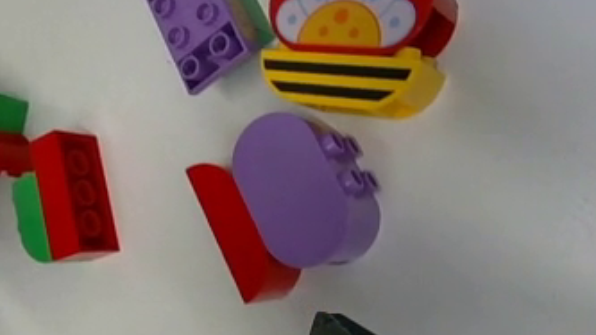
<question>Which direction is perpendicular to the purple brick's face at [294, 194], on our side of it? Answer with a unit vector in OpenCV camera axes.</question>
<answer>[-0.43, -0.09, -0.90]</answer>
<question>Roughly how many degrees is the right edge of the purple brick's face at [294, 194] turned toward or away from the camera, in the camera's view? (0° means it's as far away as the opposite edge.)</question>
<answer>toward the camera by 26 deg</answer>
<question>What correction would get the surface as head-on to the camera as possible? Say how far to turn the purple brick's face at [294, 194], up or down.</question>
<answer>turn it down by 4 deg</answer>
